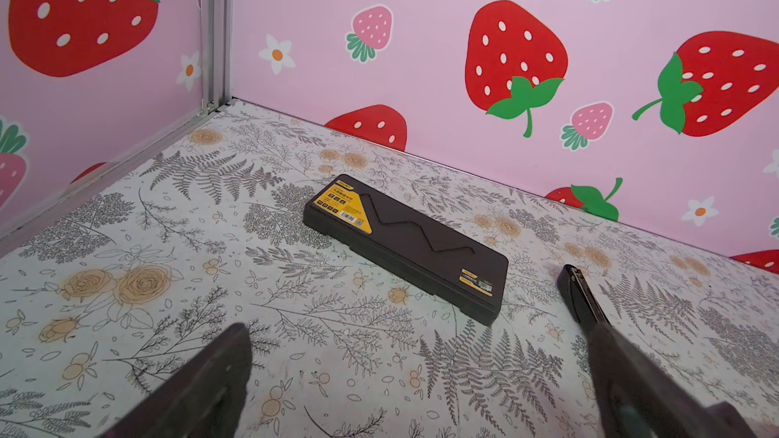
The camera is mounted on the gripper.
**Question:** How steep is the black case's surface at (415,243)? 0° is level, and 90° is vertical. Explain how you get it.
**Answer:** Normal (right, down, forward): (0.22, -0.73, -0.64)
Up: (0.23, -0.74, -0.64)
Result: 0°

